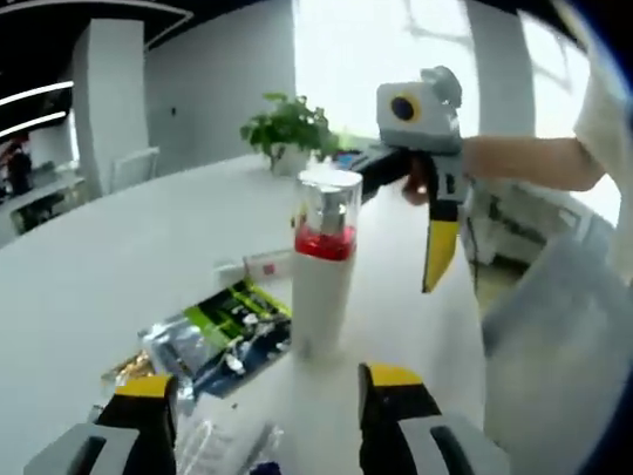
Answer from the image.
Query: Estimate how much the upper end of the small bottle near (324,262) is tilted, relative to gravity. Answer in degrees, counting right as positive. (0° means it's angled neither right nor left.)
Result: 1
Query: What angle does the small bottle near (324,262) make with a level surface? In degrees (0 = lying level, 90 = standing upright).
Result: 86°
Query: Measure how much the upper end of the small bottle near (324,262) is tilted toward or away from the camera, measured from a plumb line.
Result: away by 4°
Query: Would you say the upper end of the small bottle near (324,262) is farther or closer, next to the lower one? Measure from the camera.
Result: closer
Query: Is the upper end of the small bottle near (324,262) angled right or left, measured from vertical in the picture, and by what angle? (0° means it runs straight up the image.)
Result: right by 7°
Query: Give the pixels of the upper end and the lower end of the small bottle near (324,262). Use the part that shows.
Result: (332,167) and (309,357)
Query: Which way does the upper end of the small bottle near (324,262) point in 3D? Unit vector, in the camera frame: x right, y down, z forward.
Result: [0.08, -0.93, -0.37]
